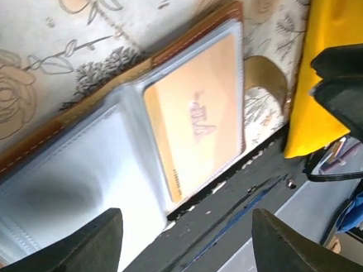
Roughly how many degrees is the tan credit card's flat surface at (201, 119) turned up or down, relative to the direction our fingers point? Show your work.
Normal (right, down, forward): (0.68, 0.45, -0.58)
Fingers: (0.02, -0.71, 0.70)
Result: 6 degrees up
